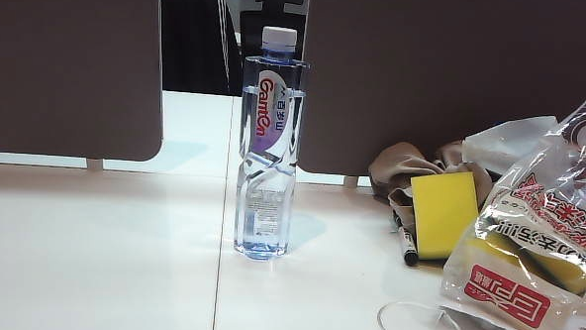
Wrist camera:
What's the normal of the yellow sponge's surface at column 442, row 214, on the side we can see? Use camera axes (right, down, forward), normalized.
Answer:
[-0.26, -0.51, -0.82]
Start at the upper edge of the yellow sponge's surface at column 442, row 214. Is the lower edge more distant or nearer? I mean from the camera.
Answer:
Nearer
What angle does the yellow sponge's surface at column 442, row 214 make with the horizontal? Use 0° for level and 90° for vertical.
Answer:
45 degrees
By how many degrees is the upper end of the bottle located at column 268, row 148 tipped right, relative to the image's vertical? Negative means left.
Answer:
4
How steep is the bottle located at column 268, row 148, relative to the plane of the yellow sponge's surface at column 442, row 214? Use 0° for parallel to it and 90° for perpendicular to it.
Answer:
45 degrees
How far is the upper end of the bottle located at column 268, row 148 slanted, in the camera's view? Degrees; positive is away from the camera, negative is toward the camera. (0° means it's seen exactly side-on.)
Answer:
-17
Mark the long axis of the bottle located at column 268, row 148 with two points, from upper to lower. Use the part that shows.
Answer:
column 276, row 27 and column 260, row 259
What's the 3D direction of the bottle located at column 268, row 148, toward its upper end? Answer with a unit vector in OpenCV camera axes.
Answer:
[0.09, -0.95, -0.30]
